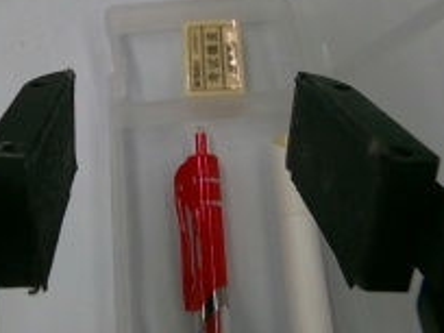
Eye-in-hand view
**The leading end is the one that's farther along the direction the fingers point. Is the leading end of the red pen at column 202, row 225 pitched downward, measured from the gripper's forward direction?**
no

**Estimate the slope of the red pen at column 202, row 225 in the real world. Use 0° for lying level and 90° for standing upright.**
1 degree

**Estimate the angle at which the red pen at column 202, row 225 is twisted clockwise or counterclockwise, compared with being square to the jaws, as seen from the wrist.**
0 degrees

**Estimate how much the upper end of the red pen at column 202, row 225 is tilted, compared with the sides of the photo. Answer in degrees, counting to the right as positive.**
-3

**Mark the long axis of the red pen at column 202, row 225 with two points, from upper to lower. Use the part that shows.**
column 197, row 131 and column 207, row 331

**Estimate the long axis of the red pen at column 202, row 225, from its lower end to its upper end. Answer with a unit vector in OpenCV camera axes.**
x=-0.06, y=-0.97, z=0.23

